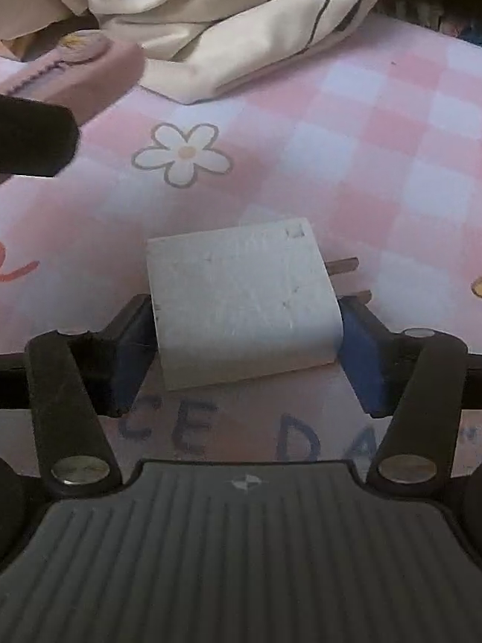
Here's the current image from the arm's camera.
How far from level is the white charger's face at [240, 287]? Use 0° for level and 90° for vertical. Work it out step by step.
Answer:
Normal (right, down, forward): [-0.01, -0.51, -0.86]
Up: [0.02, -0.46, -0.89]
Result: 3 degrees
